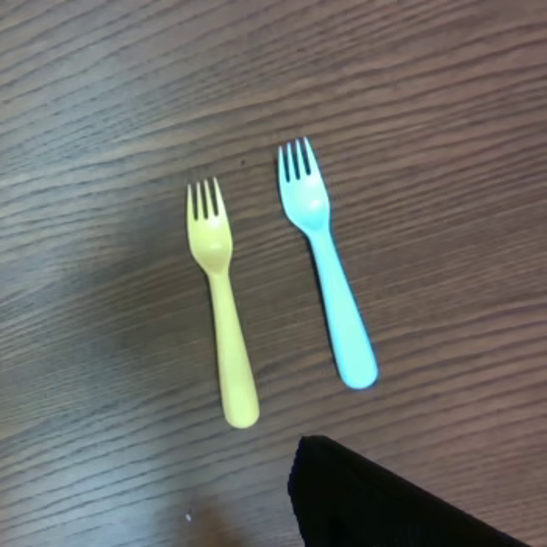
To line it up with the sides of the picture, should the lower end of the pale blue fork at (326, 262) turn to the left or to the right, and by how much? turn it to the left by 18°
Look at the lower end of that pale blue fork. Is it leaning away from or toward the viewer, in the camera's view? away from the viewer
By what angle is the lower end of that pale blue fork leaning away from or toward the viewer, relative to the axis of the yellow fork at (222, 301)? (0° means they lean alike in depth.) away from the viewer by 3°
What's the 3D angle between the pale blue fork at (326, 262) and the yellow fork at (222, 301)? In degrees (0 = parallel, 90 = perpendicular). 8°
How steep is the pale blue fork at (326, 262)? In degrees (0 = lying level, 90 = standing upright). 1°
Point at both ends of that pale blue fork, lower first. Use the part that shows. (366, 387) and (287, 143)
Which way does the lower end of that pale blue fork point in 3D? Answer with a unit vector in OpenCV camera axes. x=0.29, y=0.93, z=0.22
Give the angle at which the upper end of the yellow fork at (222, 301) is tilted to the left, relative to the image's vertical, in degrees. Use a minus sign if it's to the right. 11
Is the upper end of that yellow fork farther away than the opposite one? no
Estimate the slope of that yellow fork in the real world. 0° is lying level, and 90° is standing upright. 1°
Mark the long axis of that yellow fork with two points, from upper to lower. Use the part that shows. (199, 181) and (246, 427)
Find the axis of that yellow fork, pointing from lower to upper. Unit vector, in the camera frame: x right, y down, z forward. x=-0.16, y=-0.97, z=-0.18
